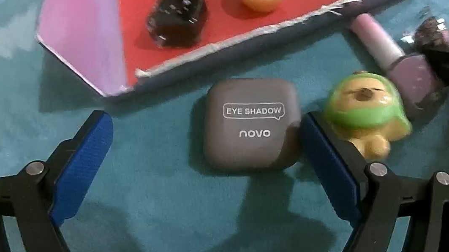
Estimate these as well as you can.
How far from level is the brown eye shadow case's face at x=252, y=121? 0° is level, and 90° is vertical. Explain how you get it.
Normal (right, down, forward): x=-0.07, y=-0.31, z=-0.95
Up: x=-0.09, y=-0.34, z=-0.94
Result: 2°.
